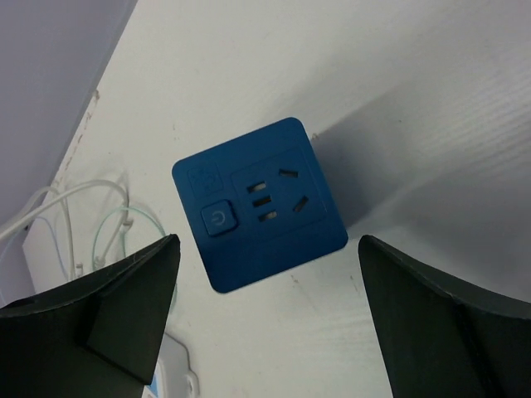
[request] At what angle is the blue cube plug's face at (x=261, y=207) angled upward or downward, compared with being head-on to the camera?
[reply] 3 degrees up
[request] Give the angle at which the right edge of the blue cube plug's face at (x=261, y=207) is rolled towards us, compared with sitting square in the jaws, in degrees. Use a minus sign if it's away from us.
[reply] 6
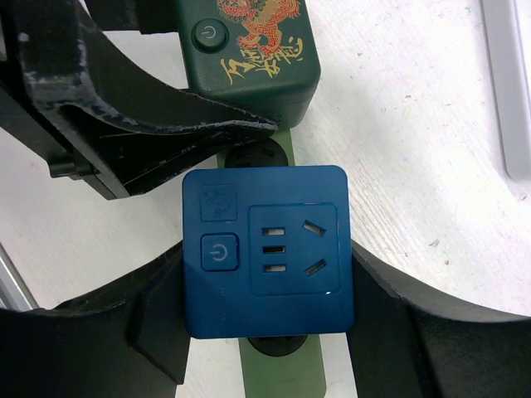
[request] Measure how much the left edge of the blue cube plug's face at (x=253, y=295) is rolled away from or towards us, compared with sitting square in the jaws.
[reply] 1 degree towards
